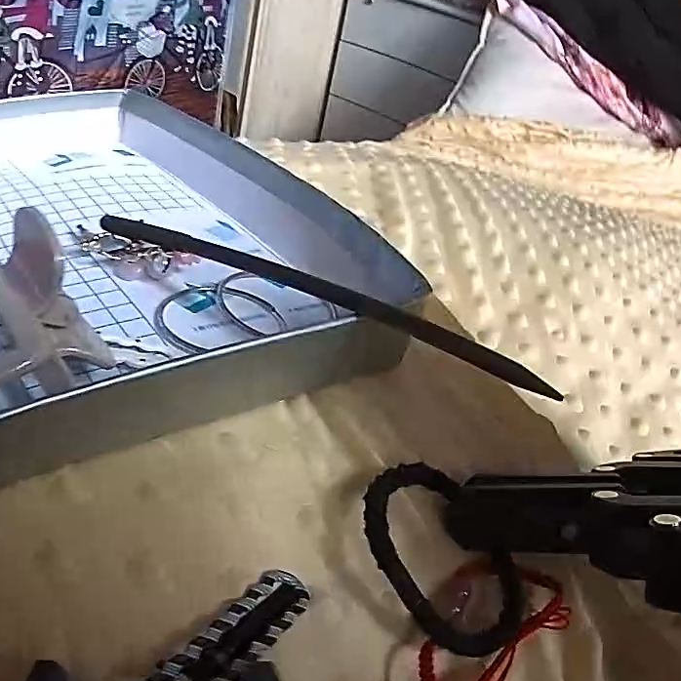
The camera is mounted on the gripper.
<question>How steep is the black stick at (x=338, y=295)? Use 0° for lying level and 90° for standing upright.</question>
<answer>12°.</answer>
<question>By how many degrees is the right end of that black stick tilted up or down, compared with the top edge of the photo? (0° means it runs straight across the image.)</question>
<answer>21° down.</answer>
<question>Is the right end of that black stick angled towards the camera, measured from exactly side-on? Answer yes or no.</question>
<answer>Yes.</answer>
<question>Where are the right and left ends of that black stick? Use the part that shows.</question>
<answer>(x=562, y=399) and (x=100, y=221)</answer>
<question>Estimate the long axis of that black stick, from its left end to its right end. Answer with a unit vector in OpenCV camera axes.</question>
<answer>[0.84, 0.35, -0.42]</answer>
